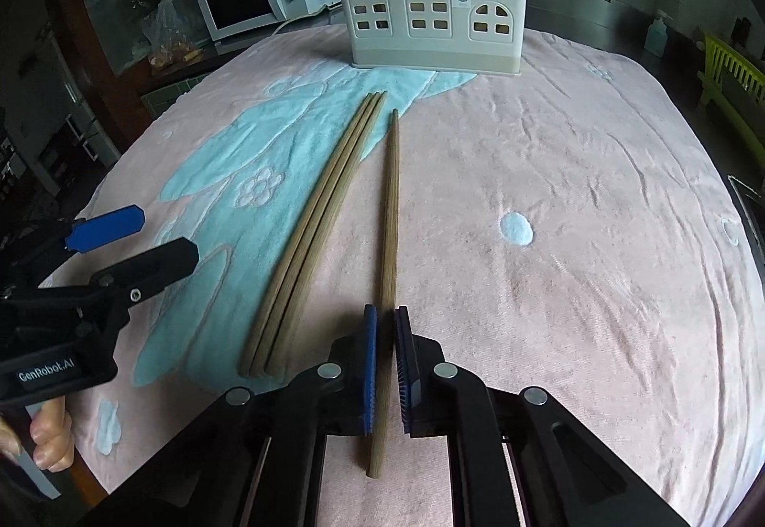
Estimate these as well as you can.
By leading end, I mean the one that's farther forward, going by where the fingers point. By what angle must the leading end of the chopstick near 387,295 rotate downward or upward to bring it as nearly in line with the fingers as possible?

turn it downward by 41°

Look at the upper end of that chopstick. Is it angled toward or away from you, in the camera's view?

away from me

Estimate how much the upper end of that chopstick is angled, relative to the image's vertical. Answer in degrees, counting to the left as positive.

-3

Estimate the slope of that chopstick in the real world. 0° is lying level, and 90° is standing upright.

0°

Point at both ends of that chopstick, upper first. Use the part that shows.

395,109 and 377,478

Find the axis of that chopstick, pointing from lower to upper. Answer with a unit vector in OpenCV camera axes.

[0.05, -0.87, 0.49]

